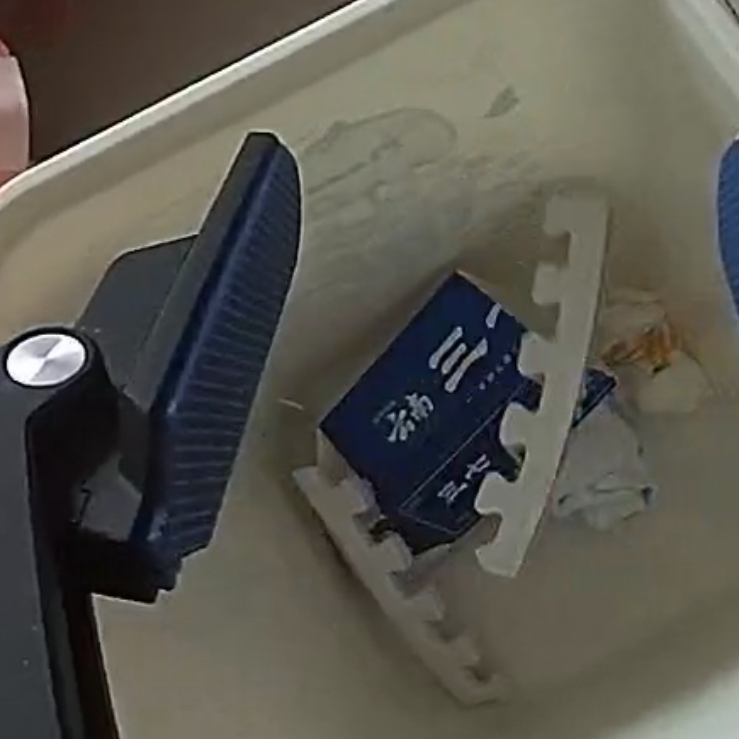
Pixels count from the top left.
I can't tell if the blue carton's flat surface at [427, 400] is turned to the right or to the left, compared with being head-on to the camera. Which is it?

left

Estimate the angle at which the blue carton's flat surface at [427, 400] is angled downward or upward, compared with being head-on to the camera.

10 deg down

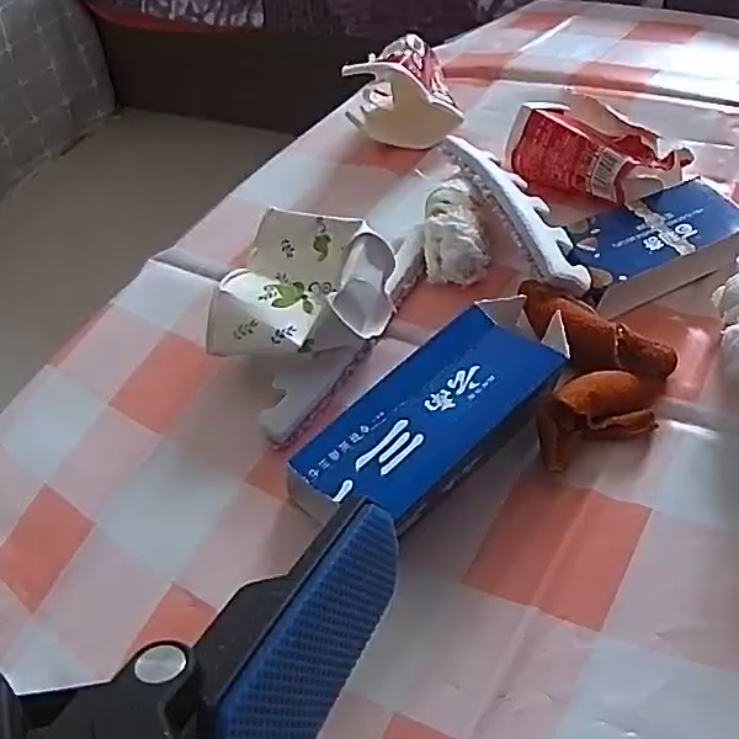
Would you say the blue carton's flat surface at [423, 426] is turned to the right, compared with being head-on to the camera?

no

